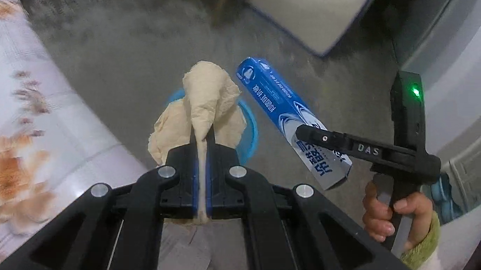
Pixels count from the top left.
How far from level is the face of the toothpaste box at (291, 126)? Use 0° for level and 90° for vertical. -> 64°
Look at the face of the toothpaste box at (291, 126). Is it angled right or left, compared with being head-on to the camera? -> left
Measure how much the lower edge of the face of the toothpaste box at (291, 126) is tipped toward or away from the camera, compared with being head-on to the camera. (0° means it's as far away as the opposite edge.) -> away by 6°
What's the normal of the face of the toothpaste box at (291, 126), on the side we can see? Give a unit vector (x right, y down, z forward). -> [-0.56, 0.11, -0.82]
